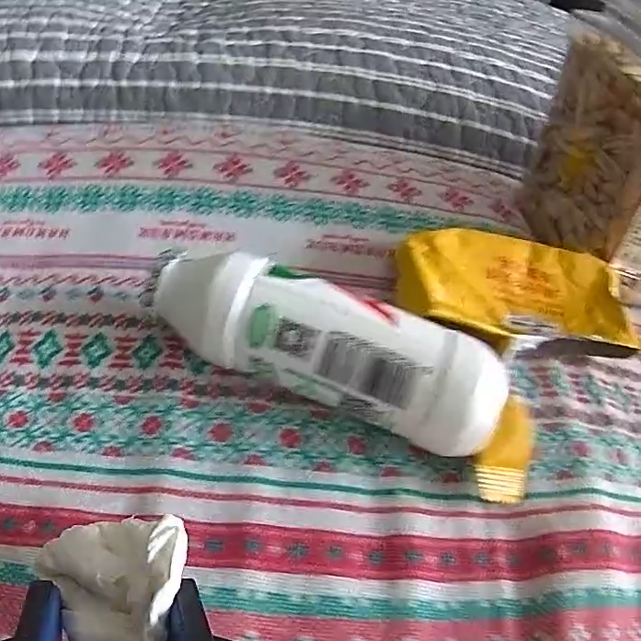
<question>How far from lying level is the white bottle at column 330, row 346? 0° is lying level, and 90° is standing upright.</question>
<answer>0°</answer>
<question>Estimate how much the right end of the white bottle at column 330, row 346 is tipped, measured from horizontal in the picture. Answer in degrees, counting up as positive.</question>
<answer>-23</answer>
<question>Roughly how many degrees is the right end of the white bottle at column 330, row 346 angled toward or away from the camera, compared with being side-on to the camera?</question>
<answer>4° toward the camera</answer>
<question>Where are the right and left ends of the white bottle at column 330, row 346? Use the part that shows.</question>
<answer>column 497, row 422 and column 157, row 281</answer>
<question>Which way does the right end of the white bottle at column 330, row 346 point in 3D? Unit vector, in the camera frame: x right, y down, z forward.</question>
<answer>x=0.93, y=0.35, z=-0.10</answer>
